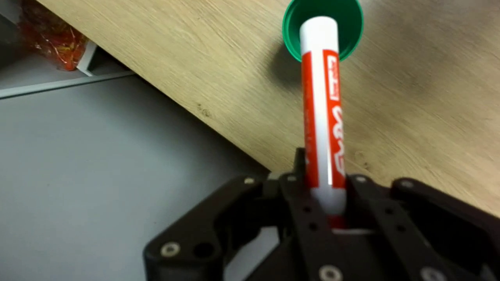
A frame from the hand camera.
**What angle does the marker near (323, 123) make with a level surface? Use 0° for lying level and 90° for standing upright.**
24 degrees.

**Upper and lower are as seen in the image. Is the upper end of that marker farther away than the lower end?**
Yep.

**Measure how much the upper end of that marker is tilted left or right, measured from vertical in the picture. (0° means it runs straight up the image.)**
3 degrees left.

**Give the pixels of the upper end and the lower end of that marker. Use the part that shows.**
(317, 16) and (329, 226)

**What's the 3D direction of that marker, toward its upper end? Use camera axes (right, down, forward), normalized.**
(-0.03, -0.99, 0.13)

